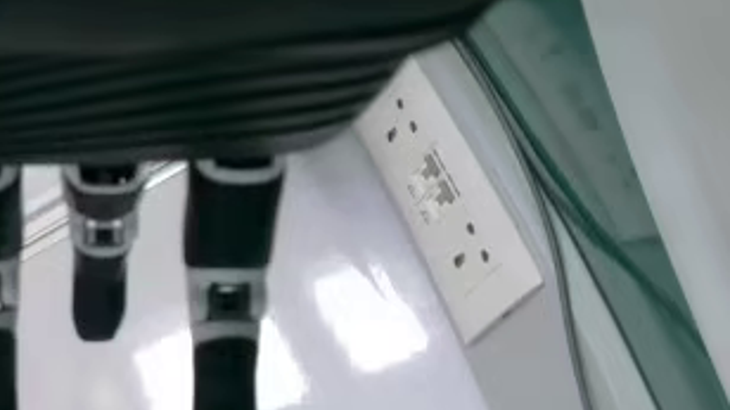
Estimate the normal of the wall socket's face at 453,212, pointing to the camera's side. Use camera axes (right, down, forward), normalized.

(-0.54, -0.11, -0.83)

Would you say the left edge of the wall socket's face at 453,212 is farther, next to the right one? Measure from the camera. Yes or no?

Yes

